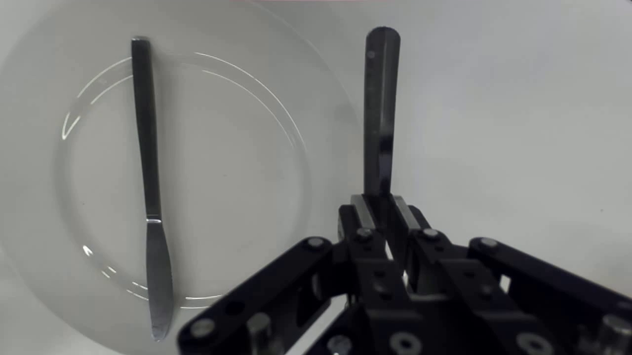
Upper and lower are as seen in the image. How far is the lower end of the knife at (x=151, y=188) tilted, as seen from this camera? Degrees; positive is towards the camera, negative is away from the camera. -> -16
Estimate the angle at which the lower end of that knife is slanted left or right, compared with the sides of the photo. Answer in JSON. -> {"direction": "right", "degrees": 5}
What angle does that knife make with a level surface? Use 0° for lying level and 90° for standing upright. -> 2°
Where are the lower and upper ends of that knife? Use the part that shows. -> (x=164, y=339) and (x=138, y=37)
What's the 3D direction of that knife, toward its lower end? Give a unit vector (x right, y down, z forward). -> (-0.03, 0.97, 0.22)
